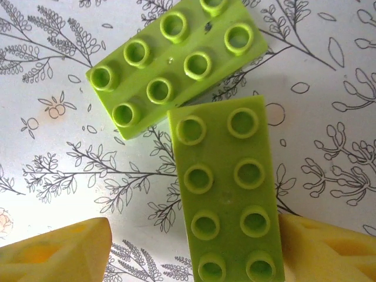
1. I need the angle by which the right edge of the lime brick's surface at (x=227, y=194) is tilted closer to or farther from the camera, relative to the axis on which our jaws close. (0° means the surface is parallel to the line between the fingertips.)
closer to the camera by 7 deg
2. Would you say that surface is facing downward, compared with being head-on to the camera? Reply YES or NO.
YES
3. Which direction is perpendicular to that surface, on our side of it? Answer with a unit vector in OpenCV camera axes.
[-0.14, 0.12, -0.98]
